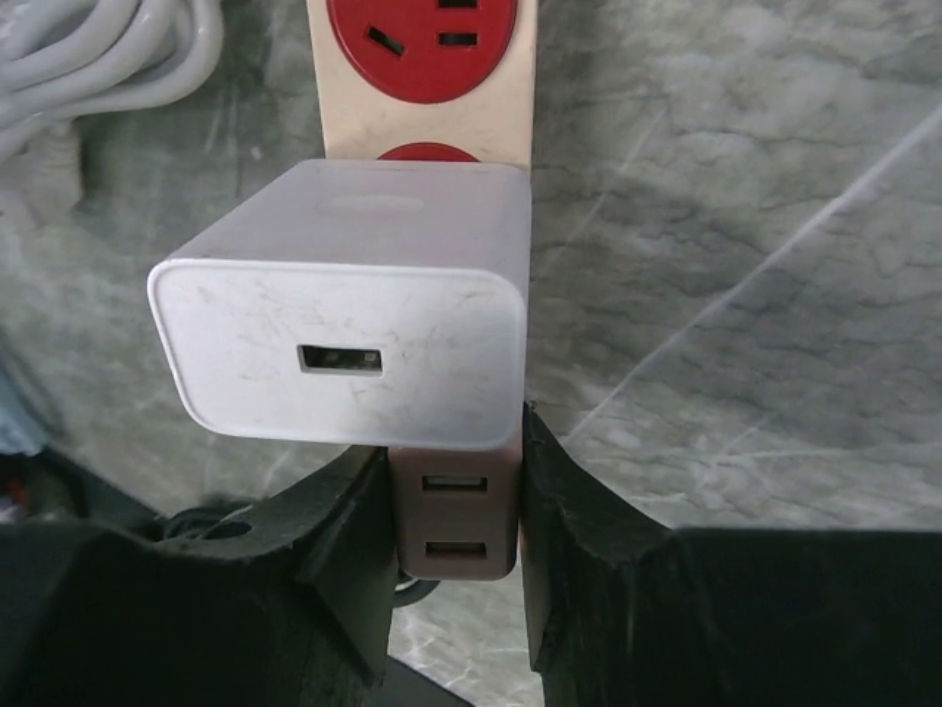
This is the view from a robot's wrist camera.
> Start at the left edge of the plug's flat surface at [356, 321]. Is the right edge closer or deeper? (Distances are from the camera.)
closer
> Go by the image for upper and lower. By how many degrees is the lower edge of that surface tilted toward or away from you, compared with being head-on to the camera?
away by 27 deg
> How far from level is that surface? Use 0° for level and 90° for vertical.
21 deg
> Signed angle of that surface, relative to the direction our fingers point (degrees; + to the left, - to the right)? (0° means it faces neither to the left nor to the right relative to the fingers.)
4
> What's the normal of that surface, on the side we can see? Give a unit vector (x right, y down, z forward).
(-0.09, 0.48, -0.87)
